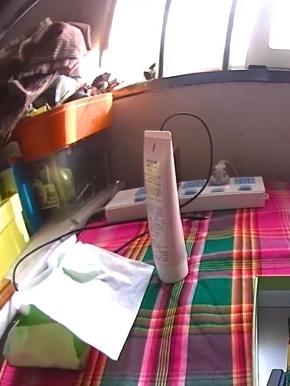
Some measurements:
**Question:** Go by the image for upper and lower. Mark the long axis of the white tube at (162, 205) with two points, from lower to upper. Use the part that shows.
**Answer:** (175, 281) and (157, 128)

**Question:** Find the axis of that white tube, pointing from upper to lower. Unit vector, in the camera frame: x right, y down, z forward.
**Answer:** [0.18, 0.95, 0.26]

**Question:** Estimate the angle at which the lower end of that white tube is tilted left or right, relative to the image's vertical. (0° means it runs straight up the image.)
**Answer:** Right by 7 degrees.

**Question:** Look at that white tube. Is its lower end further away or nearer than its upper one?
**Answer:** Further away.

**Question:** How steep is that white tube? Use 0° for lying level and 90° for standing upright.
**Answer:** 87 degrees.

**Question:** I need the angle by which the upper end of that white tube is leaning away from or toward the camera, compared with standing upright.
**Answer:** Away by 3 degrees.

